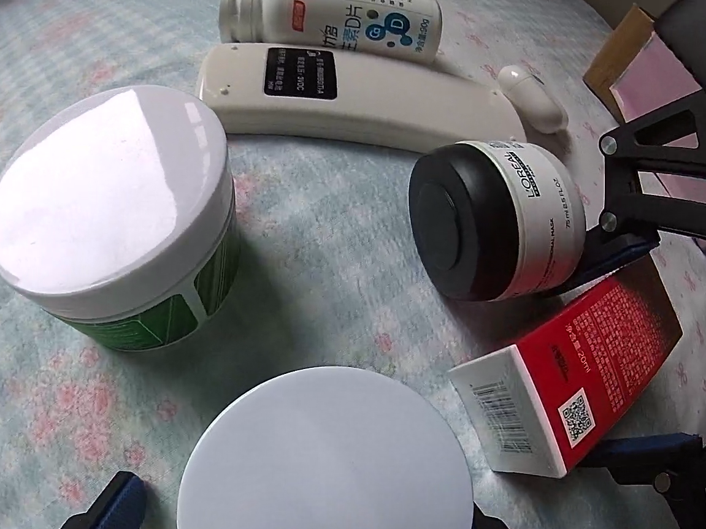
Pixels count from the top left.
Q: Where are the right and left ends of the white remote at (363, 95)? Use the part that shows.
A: (526, 133) and (196, 94)
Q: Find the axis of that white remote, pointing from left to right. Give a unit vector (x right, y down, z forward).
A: [0.97, 0.02, 0.23]
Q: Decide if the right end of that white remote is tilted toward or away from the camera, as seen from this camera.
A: Away from the camera.
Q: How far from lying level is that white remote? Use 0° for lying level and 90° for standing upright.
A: 0 degrees.
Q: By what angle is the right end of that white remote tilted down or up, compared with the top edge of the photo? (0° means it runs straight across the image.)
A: 7 degrees down.
